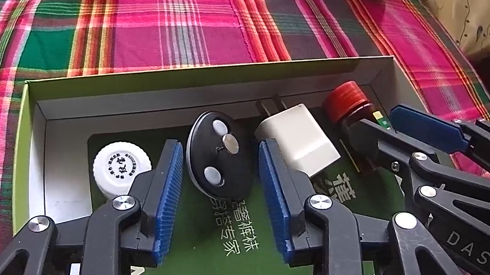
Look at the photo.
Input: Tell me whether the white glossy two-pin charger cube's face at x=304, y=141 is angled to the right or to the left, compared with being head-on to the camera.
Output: right
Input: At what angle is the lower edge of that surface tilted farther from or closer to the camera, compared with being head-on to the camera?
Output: closer by 30°
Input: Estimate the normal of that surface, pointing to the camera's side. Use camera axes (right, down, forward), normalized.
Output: [0.27, -0.46, -0.84]
